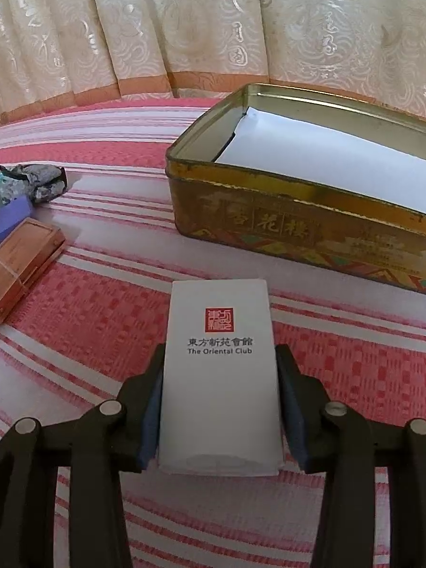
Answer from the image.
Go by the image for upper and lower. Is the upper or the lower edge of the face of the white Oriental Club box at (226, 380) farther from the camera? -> upper
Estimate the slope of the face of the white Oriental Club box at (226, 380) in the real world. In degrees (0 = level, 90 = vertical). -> 1°
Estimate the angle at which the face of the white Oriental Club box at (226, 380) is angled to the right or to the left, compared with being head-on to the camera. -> 0°
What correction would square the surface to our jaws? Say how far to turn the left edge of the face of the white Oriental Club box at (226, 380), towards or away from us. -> turn it 1° towards us
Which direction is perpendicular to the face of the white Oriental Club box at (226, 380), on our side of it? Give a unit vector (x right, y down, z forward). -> x=-0.03, y=-0.60, z=-0.80
